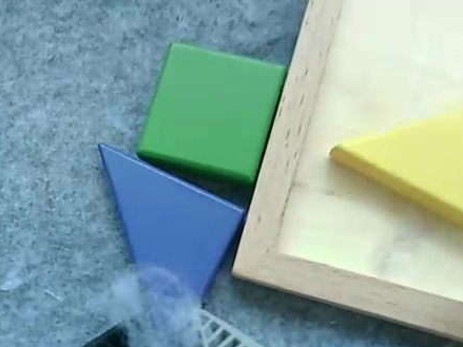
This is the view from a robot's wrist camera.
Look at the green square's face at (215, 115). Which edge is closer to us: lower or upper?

Lower

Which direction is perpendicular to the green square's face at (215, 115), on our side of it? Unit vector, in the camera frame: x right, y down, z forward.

(0.01, -0.29, -0.96)

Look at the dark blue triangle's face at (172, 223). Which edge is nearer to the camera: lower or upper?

Lower

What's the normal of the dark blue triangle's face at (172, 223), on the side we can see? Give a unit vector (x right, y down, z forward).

(0.00, -0.28, -0.96)

